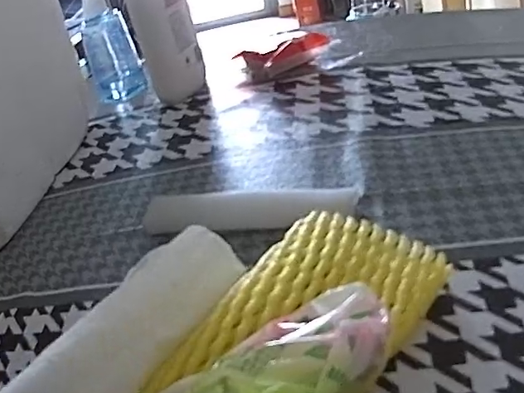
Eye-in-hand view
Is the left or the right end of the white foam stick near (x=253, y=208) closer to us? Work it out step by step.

Ends: right (x=365, y=199); left (x=142, y=219)
Axis, left to right (right, down, forward): [0.95, -0.09, -0.29]
Result: right

